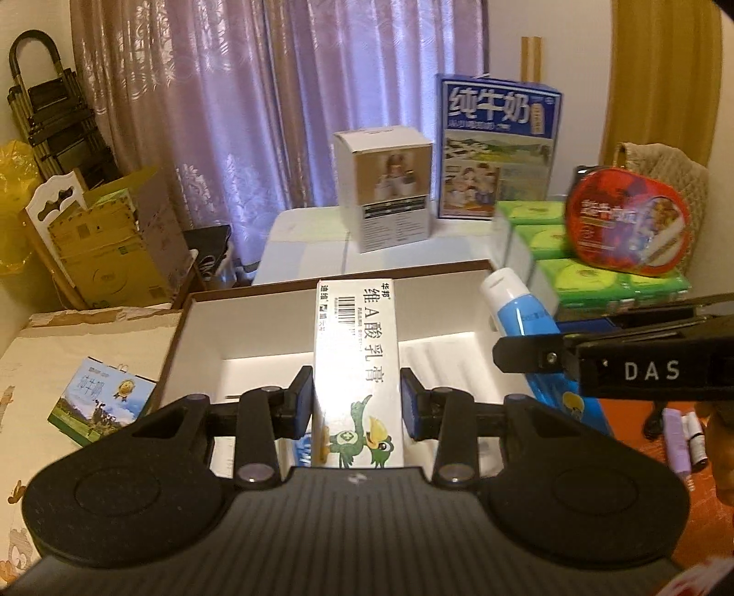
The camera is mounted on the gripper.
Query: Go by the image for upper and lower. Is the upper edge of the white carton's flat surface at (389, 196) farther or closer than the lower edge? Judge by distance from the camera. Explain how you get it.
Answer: Normal (right, down, forward): x=0.29, y=0.64, z=-0.71
Result: closer
